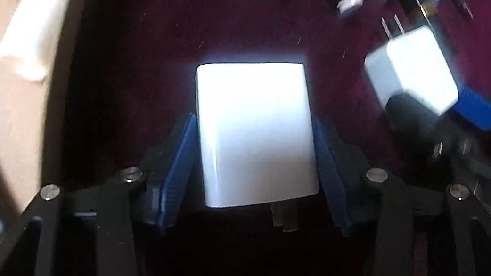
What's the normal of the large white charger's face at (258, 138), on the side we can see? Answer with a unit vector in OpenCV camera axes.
(0.17, -0.04, -0.98)
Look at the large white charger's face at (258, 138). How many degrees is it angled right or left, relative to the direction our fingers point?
right by 13°
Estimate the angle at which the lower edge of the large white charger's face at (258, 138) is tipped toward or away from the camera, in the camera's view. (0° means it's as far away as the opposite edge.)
toward by 3°
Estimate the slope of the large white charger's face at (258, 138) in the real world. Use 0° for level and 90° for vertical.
1°
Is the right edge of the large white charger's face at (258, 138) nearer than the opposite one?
no
